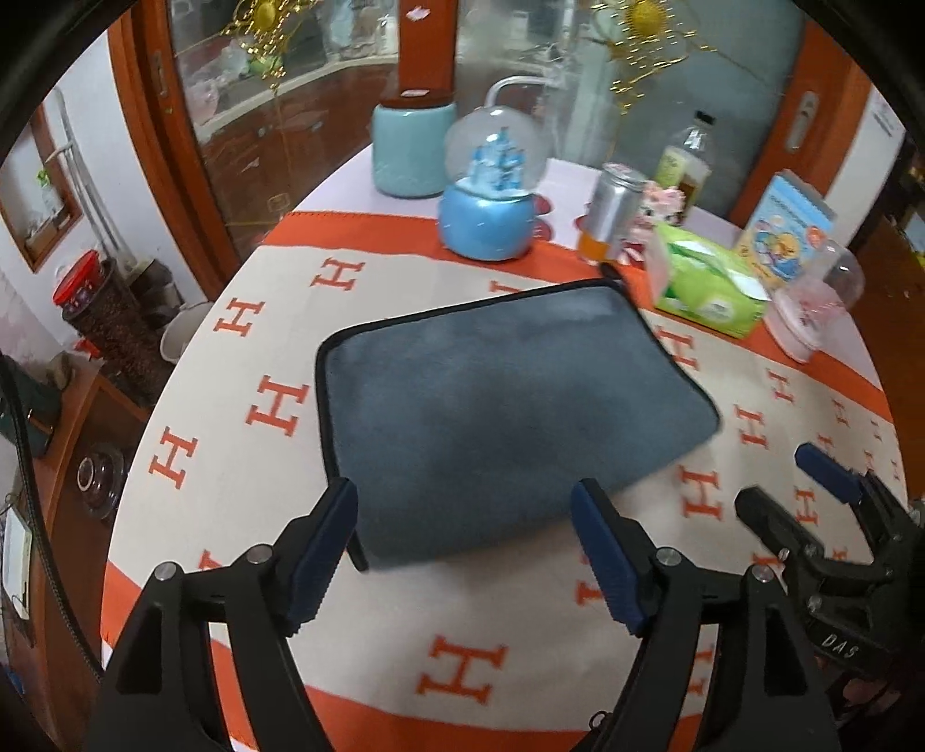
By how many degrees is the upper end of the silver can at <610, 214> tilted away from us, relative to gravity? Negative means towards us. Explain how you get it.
Ends: upper <627, 166>; lower <592, 262>
Axis, lower to upper (right, down, forward): [0.12, -0.63, -0.76]
Up: [0.07, -0.53, -0.84]
Result: 8
